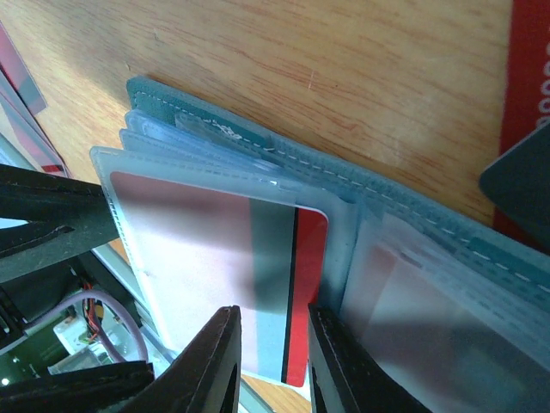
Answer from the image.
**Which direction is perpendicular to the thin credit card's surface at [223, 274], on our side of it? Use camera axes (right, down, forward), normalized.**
x=-0.31, y=0.60, z=-0.74

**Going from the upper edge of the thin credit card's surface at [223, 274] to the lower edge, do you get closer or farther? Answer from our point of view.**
farther

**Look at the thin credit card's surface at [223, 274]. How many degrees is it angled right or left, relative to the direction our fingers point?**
left by 18 deg

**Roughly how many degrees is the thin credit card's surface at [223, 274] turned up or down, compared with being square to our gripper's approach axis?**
down by 13 deg

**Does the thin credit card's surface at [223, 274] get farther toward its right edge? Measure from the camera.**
no

